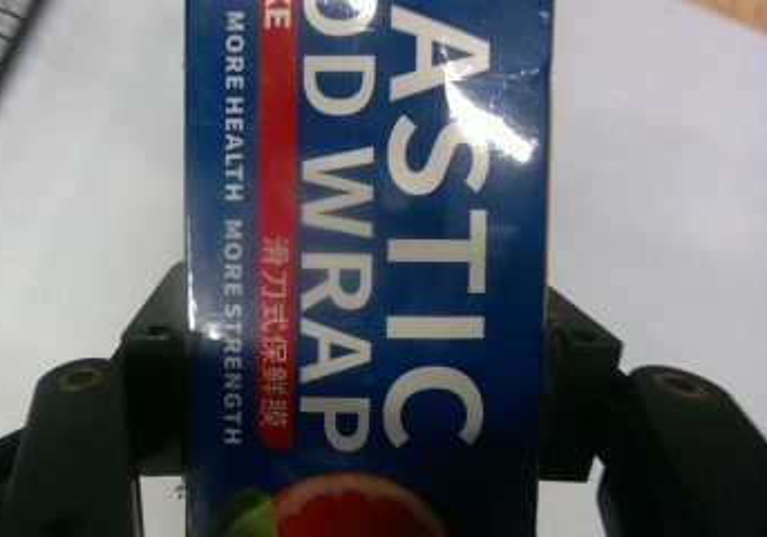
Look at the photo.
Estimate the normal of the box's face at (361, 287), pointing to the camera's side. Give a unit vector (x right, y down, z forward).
(0.15, 0.10, -0.98)
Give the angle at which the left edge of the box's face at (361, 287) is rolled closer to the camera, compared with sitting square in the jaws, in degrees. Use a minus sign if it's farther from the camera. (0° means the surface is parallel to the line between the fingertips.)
-2
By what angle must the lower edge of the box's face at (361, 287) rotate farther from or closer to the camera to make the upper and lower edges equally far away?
Turn it closer to the camera by 8 deg
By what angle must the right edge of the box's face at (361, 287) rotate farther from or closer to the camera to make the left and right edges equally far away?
Turn it closer to the camera by 6 deg
